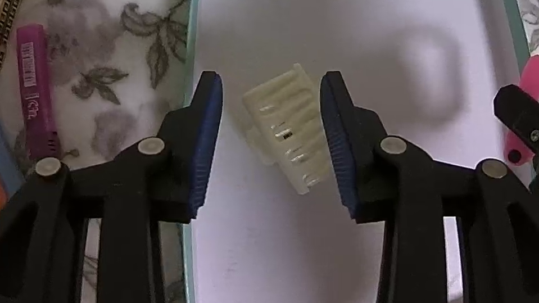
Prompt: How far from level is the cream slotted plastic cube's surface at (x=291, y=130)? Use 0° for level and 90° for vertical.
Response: 1 deg

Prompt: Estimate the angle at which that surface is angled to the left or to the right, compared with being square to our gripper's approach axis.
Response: 12 deg to the right

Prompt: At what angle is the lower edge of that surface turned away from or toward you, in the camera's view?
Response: 4 deg toward me

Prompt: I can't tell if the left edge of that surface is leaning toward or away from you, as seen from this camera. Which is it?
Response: toward me

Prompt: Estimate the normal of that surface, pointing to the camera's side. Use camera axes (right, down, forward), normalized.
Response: (0.18, 0.00, -0.98)

